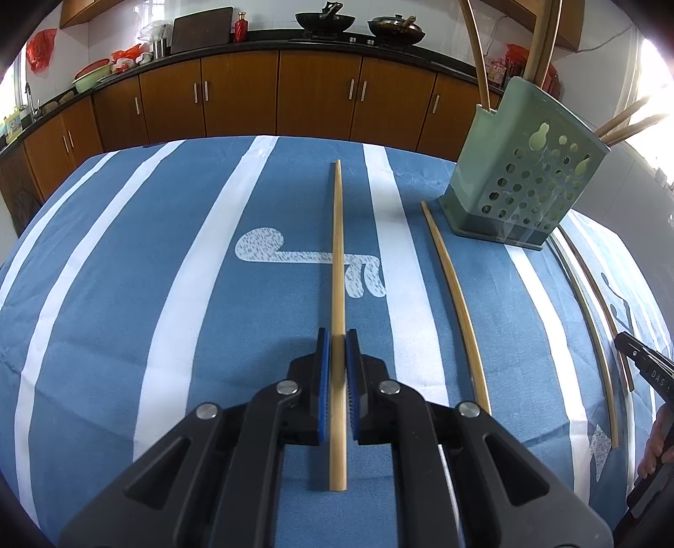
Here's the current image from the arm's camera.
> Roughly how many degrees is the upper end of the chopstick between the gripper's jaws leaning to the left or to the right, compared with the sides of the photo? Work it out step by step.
Ends: upper (337, 159); lower (337, 490)
Result: 0°
